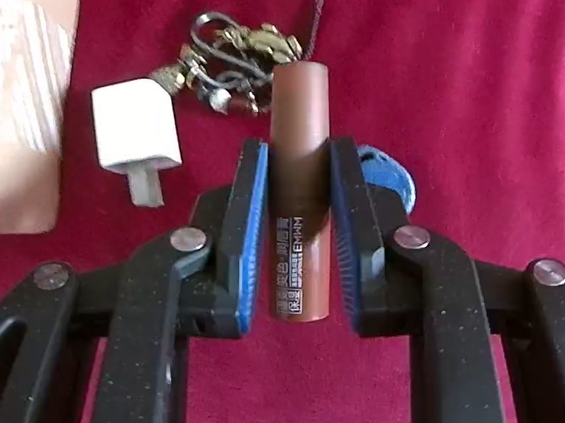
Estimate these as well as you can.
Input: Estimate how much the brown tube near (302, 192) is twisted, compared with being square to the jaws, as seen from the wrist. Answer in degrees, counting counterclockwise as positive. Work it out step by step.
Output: Ends: upper (302, 61); lower (301, 321)
Axis, lower to upper (right, down, forward): [0.01, -0.99, -0.11]
Fingers: [0.03, -0.61, 0.79]
Result: 0
